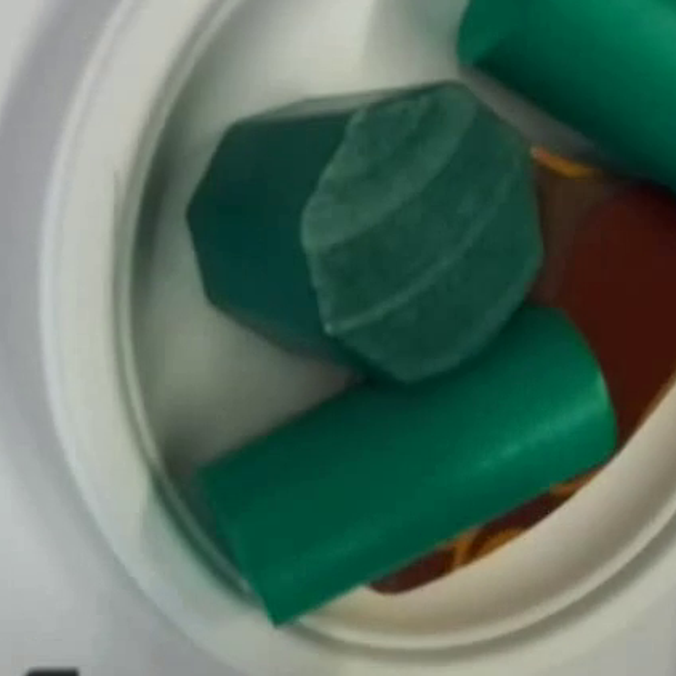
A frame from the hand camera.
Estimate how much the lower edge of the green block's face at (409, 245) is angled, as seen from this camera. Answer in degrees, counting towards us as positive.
-4
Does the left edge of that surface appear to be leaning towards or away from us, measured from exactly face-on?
Towards.
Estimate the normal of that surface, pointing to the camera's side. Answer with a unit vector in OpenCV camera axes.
(0.48, 0.12, -0.87)
